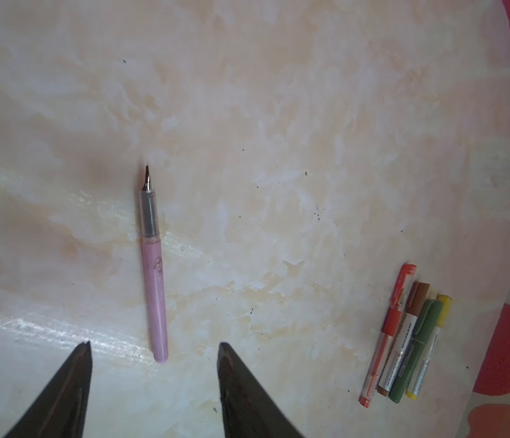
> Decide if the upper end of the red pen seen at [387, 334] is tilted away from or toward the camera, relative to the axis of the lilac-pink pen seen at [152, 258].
Away.
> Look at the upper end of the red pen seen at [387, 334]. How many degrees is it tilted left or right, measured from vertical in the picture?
18° right.
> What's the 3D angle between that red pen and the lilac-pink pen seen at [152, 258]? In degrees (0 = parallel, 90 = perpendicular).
24°.
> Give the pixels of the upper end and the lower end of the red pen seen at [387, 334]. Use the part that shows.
[409, 263] and [364, 406]
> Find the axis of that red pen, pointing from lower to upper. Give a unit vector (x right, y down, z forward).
x=0.28, y=-0.96, z=0.07
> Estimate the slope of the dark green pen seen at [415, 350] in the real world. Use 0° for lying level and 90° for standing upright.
1°.
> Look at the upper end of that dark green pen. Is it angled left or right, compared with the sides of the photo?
Right.
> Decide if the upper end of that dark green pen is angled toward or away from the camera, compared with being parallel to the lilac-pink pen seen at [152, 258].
Away.
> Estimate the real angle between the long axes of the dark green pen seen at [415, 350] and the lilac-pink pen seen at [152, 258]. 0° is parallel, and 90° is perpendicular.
36°.
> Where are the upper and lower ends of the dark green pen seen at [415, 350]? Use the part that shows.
[436, 299] and [393, 401]
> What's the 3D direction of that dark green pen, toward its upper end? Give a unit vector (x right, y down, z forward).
x=0.41, y=-0.89, z=0.21
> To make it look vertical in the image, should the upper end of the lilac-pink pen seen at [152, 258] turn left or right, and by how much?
Turn it 5° right.
